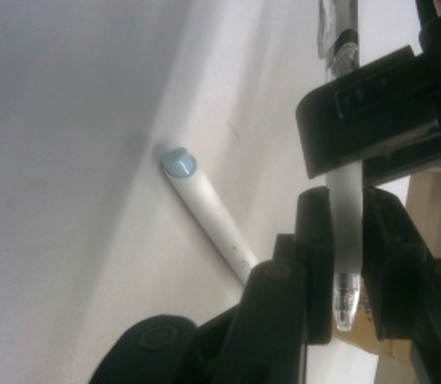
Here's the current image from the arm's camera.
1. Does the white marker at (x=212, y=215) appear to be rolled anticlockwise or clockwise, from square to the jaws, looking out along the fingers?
anticlockwise
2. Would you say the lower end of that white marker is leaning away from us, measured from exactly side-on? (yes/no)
yes
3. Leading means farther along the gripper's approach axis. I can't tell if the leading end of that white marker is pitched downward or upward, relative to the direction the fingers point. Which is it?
down
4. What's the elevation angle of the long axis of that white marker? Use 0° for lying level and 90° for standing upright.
0 degrees
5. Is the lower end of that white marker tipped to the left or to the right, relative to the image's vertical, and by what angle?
34 degrees right
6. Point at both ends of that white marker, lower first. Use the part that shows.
(x=254, y=277) and (x=168, y=151)
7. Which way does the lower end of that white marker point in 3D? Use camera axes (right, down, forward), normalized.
(0.43, 0.71, 0.56)
